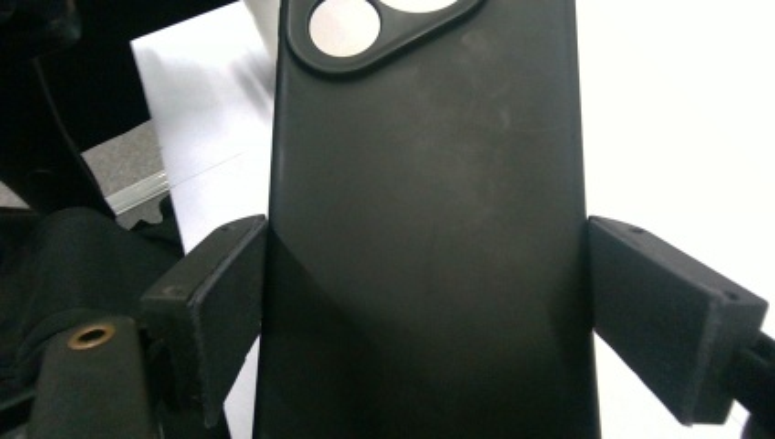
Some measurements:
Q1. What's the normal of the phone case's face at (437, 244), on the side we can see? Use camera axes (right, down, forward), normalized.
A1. x=-0.01, y=-0.12, z=-0.99

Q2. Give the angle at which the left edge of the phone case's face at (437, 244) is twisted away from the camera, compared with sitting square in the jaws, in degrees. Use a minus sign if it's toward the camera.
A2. 1

